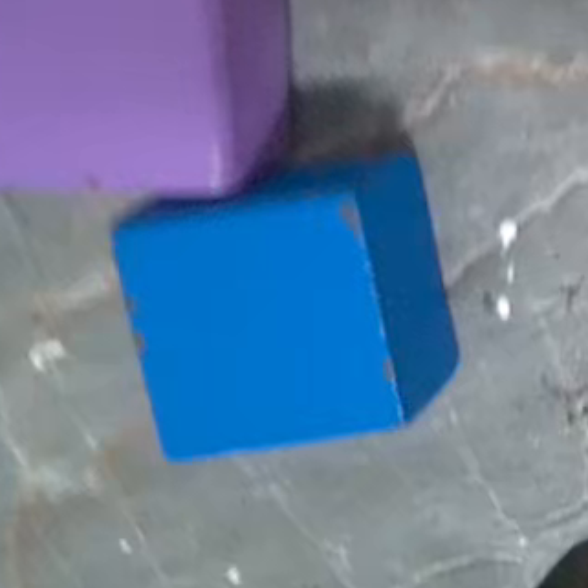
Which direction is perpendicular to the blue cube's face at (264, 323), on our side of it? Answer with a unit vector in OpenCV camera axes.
(-0.46, 0.37, -0.81)
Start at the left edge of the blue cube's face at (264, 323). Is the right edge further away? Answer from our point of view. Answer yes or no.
no
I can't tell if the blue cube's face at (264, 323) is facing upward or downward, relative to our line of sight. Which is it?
down
